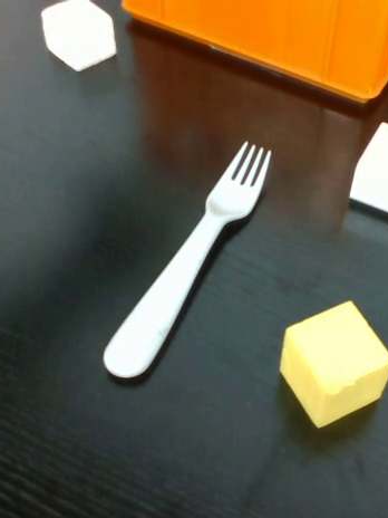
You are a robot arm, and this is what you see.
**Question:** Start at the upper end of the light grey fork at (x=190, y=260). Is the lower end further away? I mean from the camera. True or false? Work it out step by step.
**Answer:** Ends: lower (x=112, y=374); upper (x=266, y=148)
Axis, upper to lower (right, down, forward): x=-0.46, y=0.67, z=-0.58
Result: False

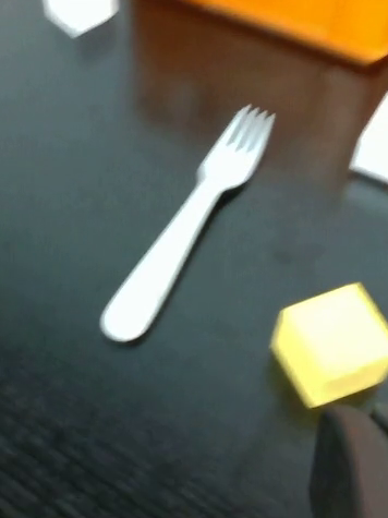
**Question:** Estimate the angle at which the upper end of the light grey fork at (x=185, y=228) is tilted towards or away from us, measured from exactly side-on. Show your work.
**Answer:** Ends: upper (x=265, y=110); lower (x=111, y=339)
Axis, lower to upper (right, down, forward): x=0.45, y=-0.71, z=0.54
Result: 36° away from us

